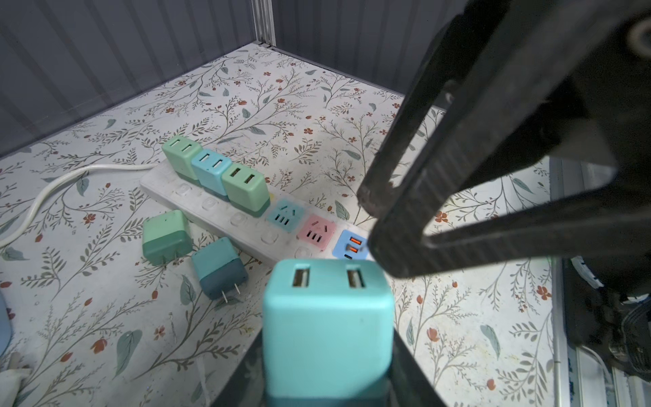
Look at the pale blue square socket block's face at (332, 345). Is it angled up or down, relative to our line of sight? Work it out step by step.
Normal (right, down, forward): x=0.01, y=0.10, z=-0.99
Result: Down.
